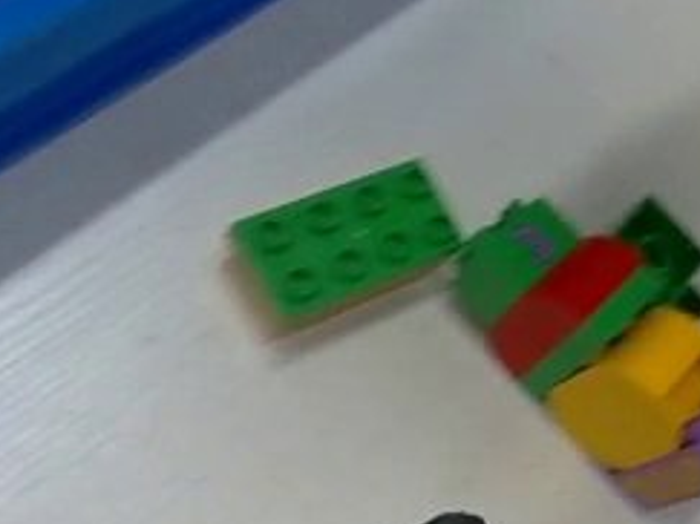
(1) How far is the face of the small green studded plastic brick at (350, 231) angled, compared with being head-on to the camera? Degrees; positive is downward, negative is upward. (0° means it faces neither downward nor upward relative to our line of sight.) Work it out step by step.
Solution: Normal (right, down, forward): [0.26, -0.30, -0.92]
Result: -20
